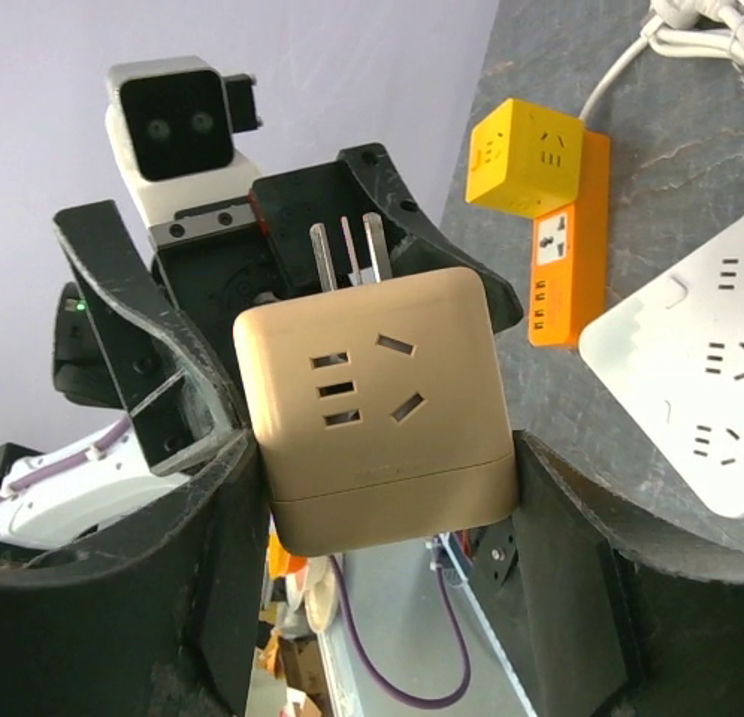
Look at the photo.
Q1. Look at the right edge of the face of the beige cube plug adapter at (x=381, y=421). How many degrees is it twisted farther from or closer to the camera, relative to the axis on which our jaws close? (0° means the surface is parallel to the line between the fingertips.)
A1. 0°.

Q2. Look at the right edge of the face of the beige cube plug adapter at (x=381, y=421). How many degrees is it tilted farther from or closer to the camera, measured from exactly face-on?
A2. 2° closer to the camera.

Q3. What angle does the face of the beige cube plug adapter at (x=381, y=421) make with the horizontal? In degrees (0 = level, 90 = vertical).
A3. 69°.

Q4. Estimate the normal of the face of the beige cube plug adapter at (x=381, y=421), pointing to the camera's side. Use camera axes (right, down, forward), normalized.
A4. [-0.05, 0.06, -1.00]

